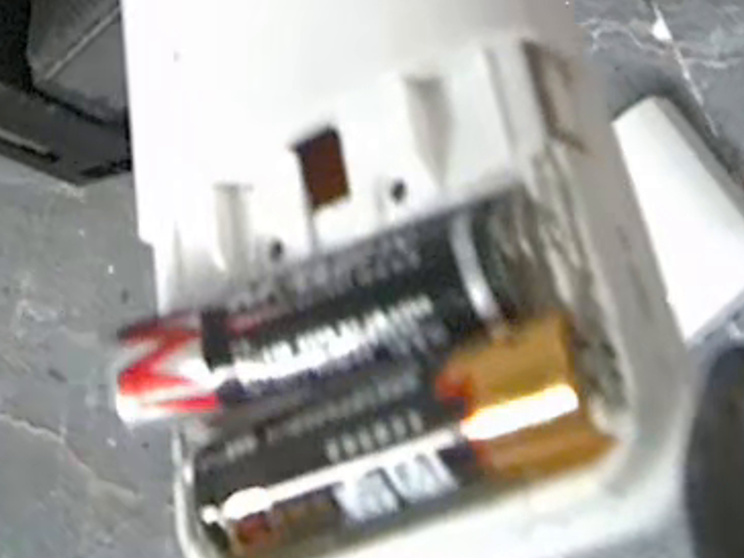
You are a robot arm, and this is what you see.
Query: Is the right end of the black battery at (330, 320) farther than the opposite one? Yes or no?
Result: no
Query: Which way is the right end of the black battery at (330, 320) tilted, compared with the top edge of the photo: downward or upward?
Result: up
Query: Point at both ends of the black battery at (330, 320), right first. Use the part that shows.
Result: (546, 244) and (114, 397)
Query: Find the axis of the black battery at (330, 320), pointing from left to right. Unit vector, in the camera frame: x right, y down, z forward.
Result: [0.88, -0.31, -0.35]
